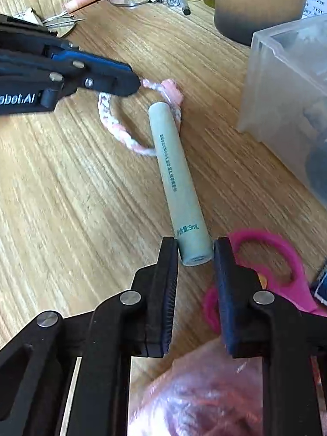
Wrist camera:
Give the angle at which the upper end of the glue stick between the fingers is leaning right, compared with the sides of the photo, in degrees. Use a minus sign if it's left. -14
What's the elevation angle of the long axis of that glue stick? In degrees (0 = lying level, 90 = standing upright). 7°
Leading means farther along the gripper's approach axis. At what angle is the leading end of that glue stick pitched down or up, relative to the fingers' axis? up by 40°
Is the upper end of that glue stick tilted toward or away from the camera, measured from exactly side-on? away from the camera
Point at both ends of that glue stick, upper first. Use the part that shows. 158,102 and 198,264
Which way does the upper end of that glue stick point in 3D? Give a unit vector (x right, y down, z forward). [-0.17, -0.87, 0.47]
